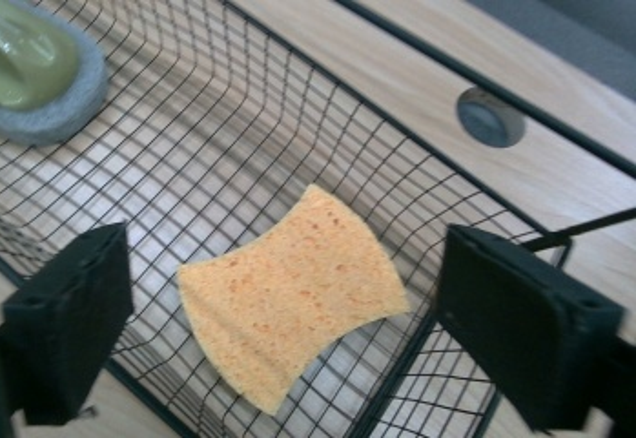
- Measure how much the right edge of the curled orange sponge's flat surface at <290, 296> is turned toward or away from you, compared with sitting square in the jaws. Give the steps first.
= Normal (right, down, forward): x=0.23, y=-0.32, z=-0.92
Line between the fingertips: x=0.98, y=0.01, z=0.18
Result: 3 deg away from me
